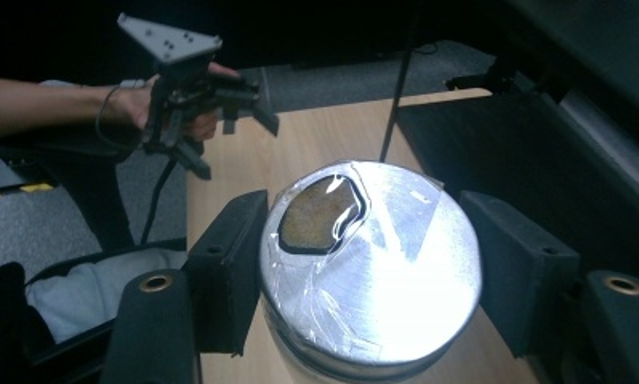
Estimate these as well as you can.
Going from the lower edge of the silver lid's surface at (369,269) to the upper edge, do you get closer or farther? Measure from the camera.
farther
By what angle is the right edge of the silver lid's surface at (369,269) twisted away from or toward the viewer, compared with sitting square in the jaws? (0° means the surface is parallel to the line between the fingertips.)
0°
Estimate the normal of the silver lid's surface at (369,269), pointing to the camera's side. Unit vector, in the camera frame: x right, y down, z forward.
[-0.03, -0.55, -0.83]
